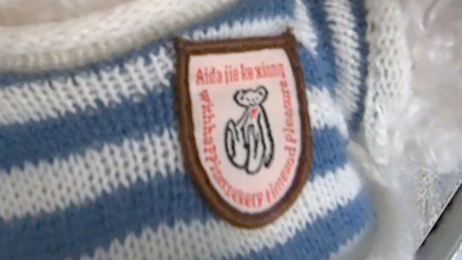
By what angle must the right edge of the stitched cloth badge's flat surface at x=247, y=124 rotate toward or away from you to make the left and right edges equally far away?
Turn it 29° toward me
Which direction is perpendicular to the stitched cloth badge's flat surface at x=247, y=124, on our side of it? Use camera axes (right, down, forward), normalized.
(0.45, -0.08, -0.89)
